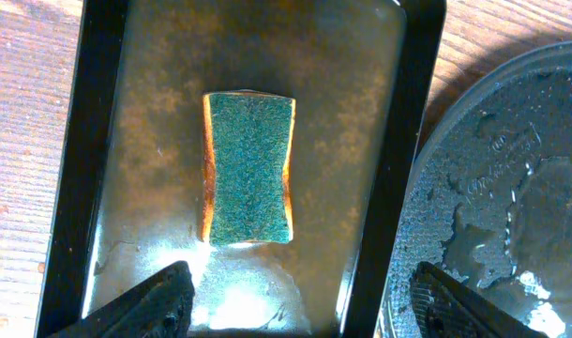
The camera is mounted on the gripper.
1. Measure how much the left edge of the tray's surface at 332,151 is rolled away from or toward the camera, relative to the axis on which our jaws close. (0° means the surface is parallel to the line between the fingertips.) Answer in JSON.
{"direction": "toward", "degrees": 14}
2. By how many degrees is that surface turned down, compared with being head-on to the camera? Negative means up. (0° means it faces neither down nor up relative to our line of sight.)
3
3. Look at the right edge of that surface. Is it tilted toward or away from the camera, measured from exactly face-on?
Away
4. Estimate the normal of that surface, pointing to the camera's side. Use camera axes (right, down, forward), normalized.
x=0.19, y=0.11, z=-0.98
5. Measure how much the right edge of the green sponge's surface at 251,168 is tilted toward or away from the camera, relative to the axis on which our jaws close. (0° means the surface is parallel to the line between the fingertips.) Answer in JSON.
{"direction": "away", "degrees": 13}
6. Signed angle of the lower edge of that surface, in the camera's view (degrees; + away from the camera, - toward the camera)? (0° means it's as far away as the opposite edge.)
6
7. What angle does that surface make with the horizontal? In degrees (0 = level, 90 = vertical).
1 deg
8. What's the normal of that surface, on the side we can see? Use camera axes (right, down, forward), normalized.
x=0.18, y=0.11, z=-0.98
